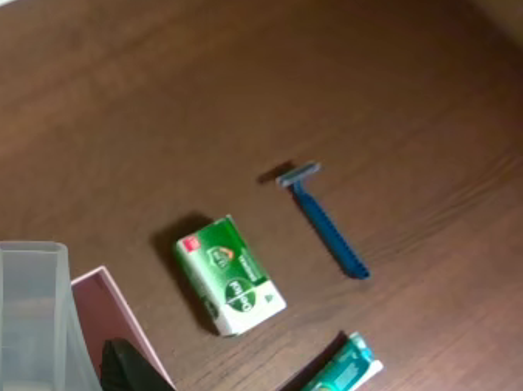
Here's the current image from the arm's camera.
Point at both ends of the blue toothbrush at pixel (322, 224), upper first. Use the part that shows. (286, 173) and (362, 279)
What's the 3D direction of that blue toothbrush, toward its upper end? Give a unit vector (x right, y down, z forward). [-0.53, -0.84, 0.09]
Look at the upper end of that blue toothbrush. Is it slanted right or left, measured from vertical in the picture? Left
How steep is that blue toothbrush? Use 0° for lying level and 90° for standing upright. 1 degree
